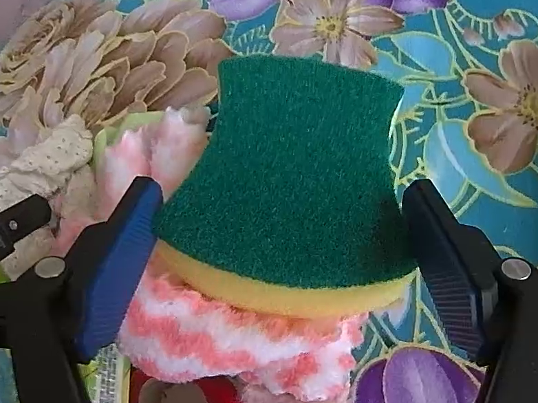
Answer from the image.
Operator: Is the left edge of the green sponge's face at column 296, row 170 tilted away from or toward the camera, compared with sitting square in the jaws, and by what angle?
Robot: 2 degrees toward the camera.
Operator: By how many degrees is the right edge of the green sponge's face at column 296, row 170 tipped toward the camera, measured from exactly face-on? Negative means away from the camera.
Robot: -5
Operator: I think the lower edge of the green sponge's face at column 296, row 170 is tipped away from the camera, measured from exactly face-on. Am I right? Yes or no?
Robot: No.
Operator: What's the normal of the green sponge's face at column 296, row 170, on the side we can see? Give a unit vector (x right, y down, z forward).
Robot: (0.02, -0.58, -0.81)
